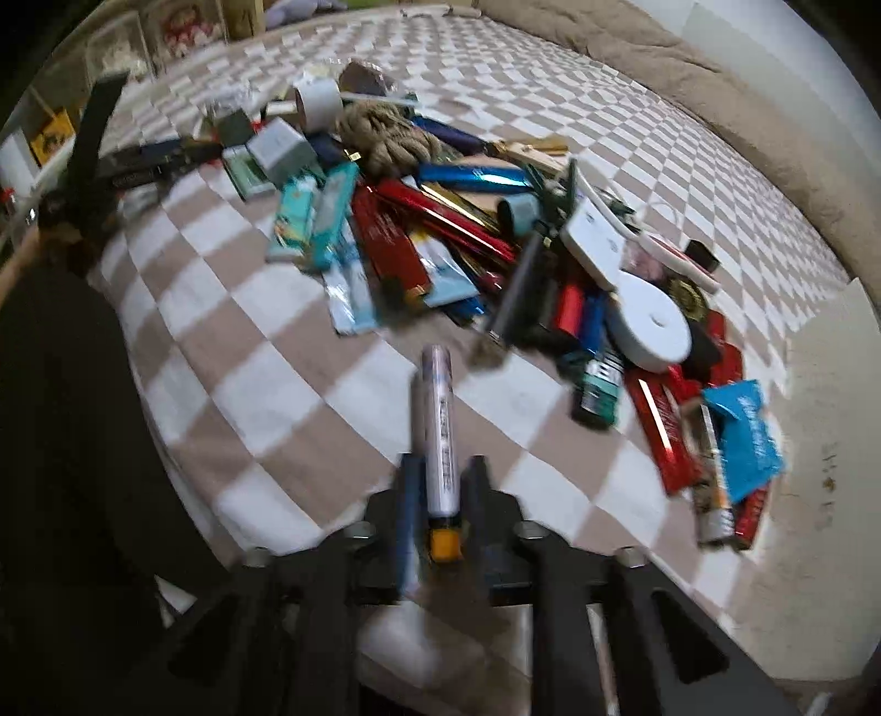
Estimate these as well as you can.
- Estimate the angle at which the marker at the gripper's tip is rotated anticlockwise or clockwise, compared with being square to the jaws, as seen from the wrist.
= Anticlockwise by 4°.
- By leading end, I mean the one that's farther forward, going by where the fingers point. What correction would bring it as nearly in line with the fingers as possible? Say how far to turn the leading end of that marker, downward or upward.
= Turn it downward by 48°.
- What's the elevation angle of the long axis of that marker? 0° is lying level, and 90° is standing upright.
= 5°.
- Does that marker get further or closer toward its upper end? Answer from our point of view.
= Further.
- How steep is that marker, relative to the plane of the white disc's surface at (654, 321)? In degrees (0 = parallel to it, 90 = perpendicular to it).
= 4°.
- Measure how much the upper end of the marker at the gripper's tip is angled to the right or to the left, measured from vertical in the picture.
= To the left by 3°.
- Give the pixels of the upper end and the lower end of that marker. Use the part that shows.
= (435, 344) and (445, 562)
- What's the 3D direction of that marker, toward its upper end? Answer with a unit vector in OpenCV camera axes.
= [-0.04, -0.86, 0.51]
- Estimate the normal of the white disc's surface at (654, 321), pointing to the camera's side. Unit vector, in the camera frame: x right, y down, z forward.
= [0.09, -0.44, -0.89]
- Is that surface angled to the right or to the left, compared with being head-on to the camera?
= To the right.
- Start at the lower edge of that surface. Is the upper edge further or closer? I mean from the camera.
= Further.
